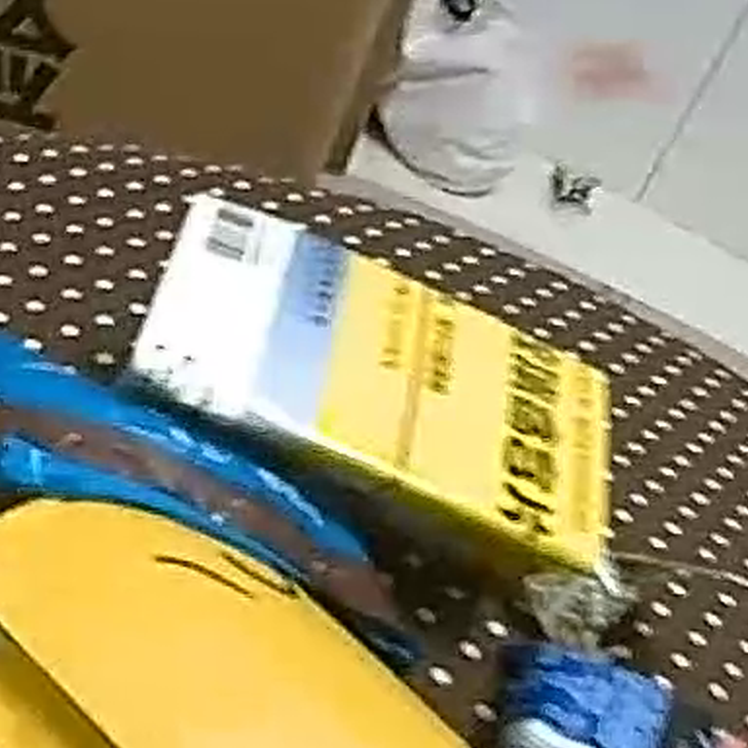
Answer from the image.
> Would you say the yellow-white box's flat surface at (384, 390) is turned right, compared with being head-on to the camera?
Yes
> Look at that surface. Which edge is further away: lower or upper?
Upper
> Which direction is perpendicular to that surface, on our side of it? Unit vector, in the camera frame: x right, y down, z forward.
x=0.39, y=-0.60, z=-0.69
